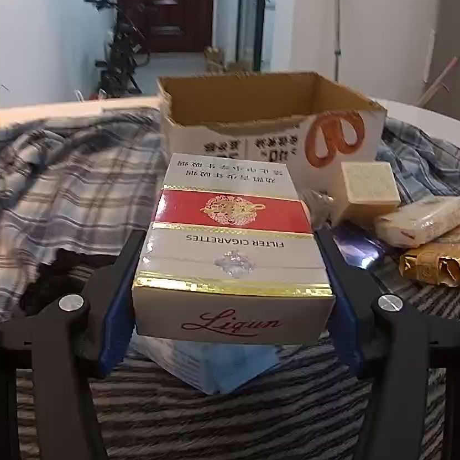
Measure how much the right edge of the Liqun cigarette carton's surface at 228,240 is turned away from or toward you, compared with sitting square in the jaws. 6° away
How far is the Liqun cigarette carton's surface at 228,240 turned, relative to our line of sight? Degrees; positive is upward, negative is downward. 51
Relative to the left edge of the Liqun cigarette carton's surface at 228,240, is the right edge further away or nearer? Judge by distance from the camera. further away
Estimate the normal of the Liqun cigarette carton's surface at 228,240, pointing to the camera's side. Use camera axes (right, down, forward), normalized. (0.11, -0.79, -0.61)
